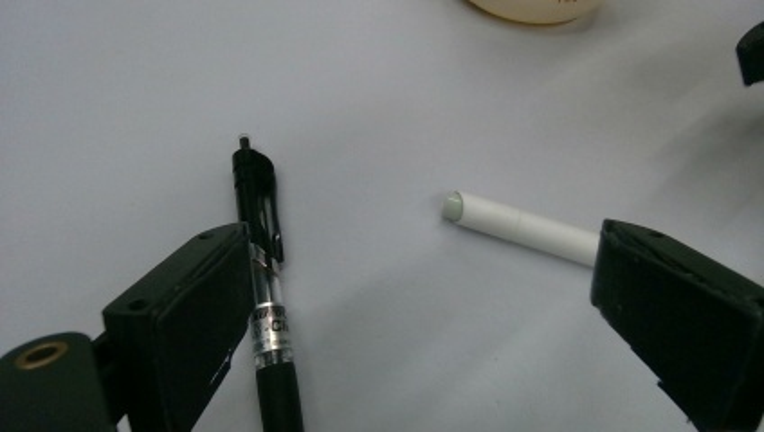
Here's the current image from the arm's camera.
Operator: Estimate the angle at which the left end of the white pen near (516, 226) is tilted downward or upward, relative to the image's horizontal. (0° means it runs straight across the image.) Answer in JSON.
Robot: {"direction": "up", "degrees": 18}
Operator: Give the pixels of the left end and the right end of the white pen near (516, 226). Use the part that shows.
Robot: (443, 202) and (598, 252)
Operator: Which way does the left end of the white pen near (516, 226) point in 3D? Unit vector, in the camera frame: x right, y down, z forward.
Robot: [-0.95, -0.31, 0.09]
